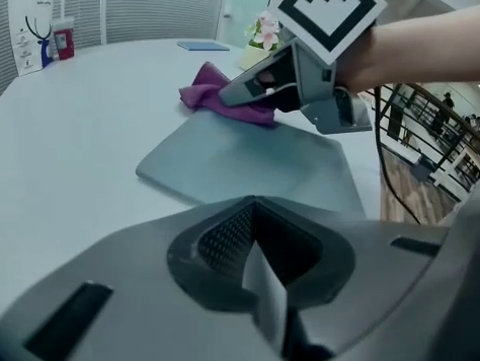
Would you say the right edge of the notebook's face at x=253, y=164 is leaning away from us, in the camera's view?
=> yes
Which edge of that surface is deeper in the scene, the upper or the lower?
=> upper
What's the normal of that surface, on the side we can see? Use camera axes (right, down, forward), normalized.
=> x=0.16, y=-0.54, z=-0.83
